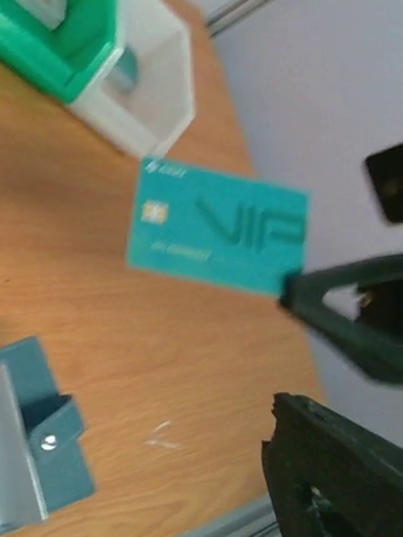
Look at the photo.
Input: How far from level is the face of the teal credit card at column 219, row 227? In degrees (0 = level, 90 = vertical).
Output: 35°
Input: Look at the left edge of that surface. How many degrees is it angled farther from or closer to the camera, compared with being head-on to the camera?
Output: Closer by 28°
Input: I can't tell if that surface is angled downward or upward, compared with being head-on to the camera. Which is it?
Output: Up
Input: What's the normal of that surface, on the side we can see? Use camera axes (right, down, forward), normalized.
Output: (0.43, -0.13, -0.89)
